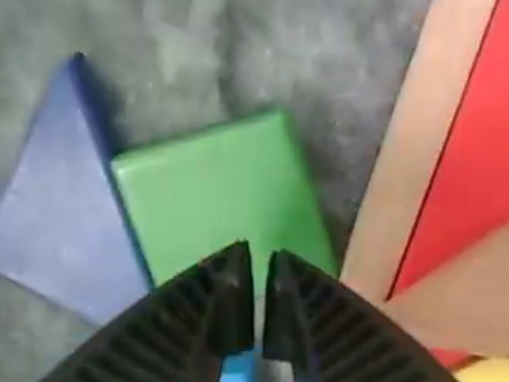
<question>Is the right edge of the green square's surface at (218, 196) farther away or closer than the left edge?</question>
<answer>closer</answer>
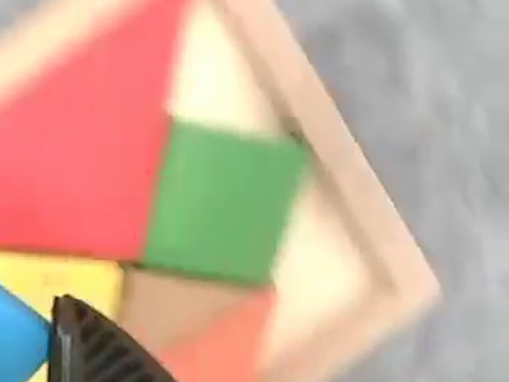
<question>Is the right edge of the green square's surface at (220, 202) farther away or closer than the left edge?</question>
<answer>farther away</answer>
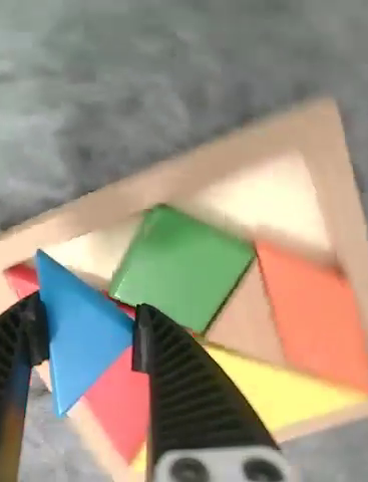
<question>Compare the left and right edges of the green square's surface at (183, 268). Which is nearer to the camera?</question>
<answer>left</answer>
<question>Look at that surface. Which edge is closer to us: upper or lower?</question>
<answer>upper</answer>
